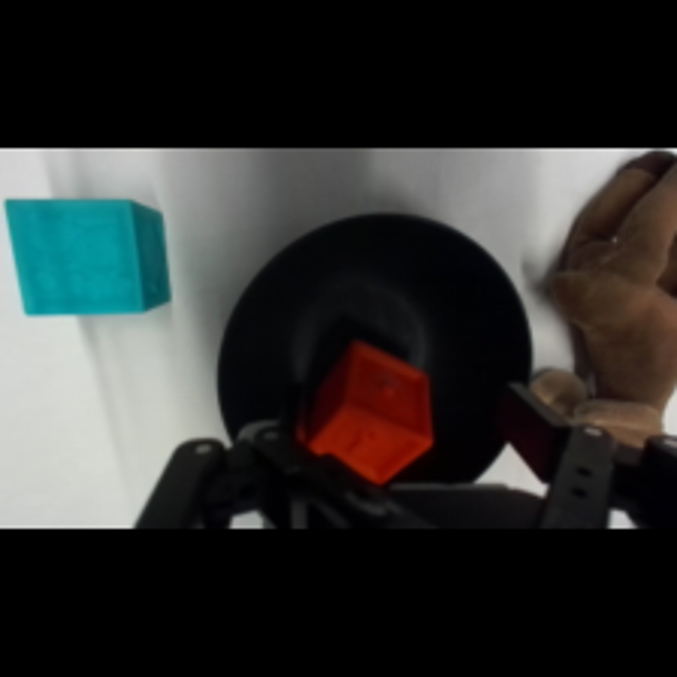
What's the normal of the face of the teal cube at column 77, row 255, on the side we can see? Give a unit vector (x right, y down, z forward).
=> (0.18, 0.19, -0.97)
